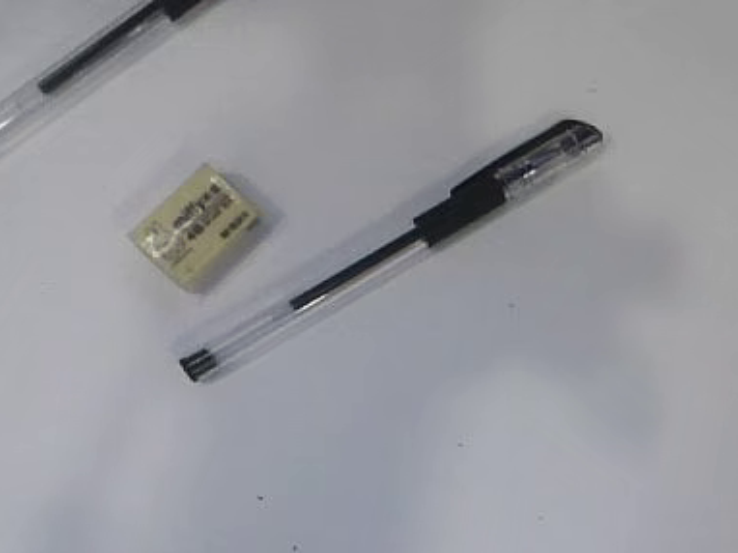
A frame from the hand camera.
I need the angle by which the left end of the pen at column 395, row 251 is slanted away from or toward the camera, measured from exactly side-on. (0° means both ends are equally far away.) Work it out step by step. Ends: left column 189, row 377; right column 597, row 126
Axis, right to left (right, down, forward): x=-0.85, y=0.53, z=-0.07
Result: 6° toward
